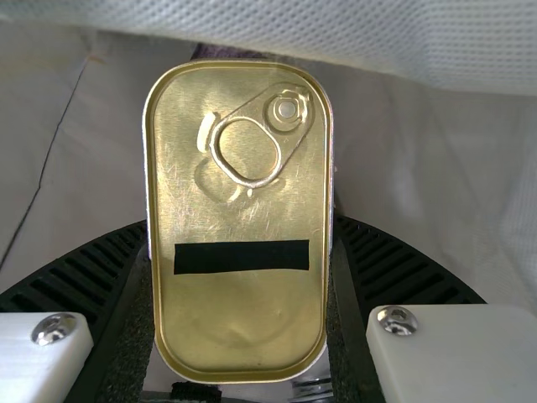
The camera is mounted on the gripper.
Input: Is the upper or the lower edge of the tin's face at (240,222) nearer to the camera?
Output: the upper edge
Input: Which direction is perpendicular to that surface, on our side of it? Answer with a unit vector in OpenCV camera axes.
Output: x=0.06, y=0.11, z=-0.99
